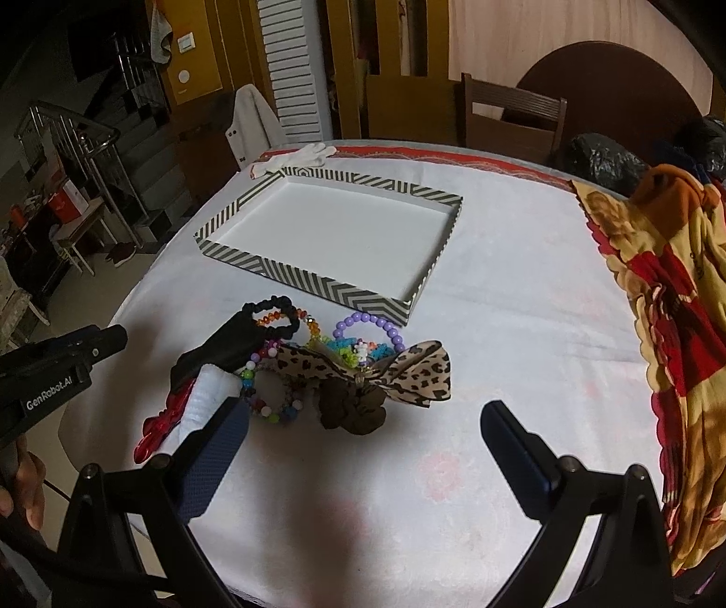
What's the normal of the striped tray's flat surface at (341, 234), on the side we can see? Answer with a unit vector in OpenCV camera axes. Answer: x=-0.06, y=-0.61, z=-0.79
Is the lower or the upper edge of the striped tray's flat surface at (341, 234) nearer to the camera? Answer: lower
